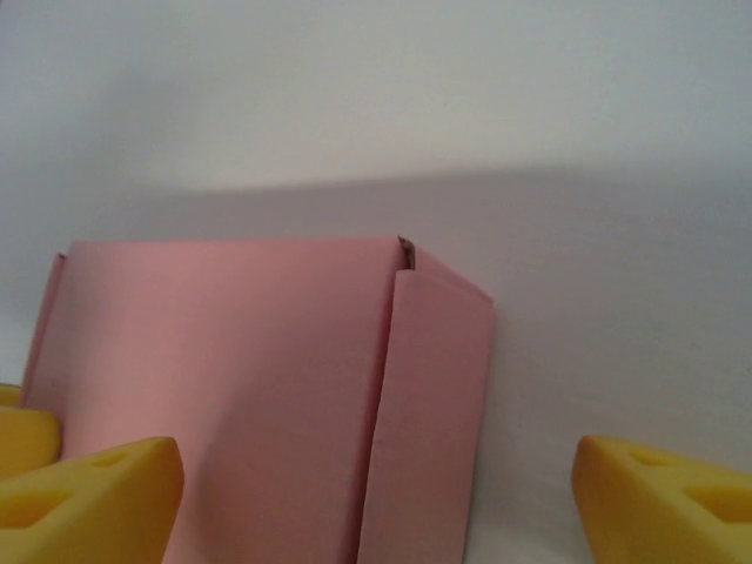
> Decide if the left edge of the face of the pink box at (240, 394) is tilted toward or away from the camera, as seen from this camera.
away
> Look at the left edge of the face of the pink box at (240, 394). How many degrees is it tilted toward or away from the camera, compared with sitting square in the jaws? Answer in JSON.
{"direction": "away", "degrees": 33}
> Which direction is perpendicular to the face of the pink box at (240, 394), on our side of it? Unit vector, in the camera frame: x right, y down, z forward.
(-0.56, -0.21, -0.80)
